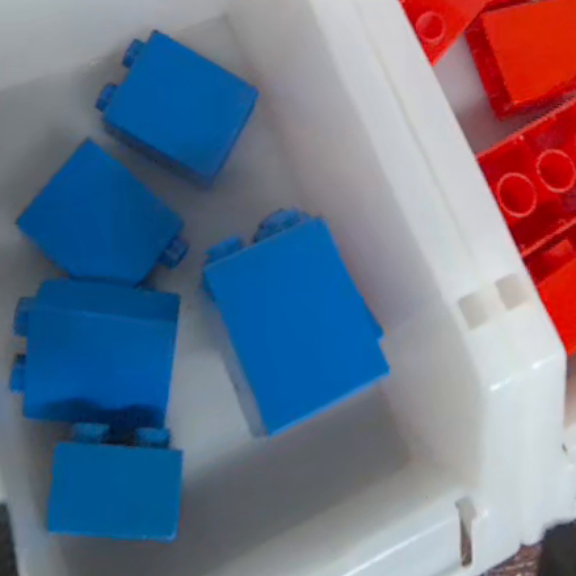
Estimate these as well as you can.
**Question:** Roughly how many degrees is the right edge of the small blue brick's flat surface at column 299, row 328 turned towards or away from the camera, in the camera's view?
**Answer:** away by 10°

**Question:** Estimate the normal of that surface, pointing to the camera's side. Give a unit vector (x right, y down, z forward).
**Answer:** x=0.16, y=-0.15, z=-0.98

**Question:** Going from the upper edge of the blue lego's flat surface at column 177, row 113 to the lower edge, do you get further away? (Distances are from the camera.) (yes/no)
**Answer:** no

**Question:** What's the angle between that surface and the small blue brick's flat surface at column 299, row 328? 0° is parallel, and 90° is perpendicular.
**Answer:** 1°

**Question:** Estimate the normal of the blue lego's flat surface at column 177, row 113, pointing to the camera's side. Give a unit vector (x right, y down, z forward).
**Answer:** x=0.17, y=-0.14, z=-0.97

